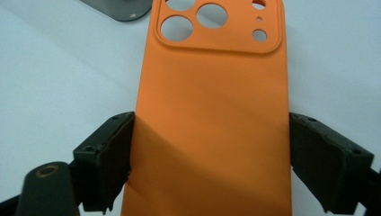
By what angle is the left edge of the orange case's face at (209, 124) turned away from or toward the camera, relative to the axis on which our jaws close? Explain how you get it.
Normal (right, down, forward): [-0.02, -0.19, -0.98]
Line between the fingertips: [1.00, 0.01, 0.01]
Result: away from the camera by 2°

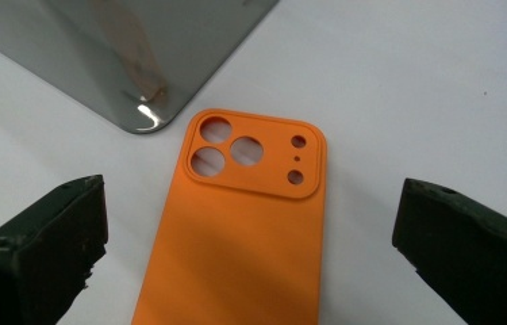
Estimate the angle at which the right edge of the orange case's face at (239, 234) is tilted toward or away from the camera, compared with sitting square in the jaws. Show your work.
Normal (right, down, forward): [0.07, -0.40, -0.92]
Line between the fingertips: [0.99, 0.01, 0.12]
Result: toward the camera by 3°

